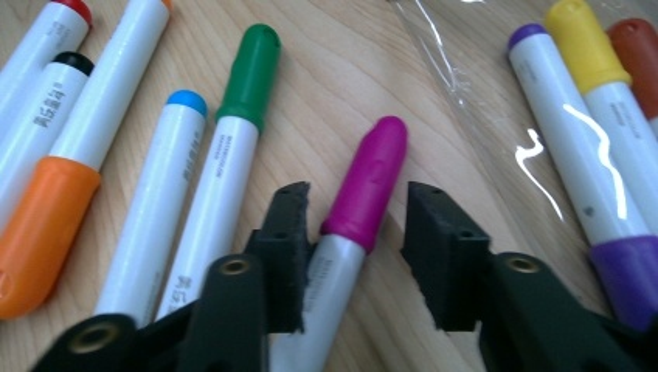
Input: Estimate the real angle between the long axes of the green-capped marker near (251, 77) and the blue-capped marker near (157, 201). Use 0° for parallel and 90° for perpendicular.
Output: 2°
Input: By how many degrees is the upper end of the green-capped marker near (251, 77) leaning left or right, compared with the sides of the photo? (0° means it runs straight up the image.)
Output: 15° right
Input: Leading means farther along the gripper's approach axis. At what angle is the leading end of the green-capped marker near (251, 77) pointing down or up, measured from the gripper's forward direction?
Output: 46° up
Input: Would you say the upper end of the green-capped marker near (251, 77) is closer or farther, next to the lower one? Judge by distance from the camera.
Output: Farther
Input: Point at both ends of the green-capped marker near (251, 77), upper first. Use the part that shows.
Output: (265, 25) and (239, 126)
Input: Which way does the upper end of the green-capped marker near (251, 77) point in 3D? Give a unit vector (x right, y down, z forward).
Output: x=0.10, y=-0.90, z=0.43
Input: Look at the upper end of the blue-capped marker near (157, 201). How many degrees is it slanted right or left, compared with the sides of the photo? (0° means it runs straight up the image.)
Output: 17° right
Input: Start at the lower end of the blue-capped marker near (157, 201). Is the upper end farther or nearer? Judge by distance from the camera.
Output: Farther
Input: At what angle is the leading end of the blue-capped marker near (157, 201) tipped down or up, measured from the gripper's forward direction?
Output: 49° up
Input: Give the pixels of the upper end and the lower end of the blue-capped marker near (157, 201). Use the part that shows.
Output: (191, 91) and (119, 324)
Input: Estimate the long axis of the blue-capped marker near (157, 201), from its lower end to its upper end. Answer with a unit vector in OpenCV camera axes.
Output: x=0.09, y=-0.91, z=0.40
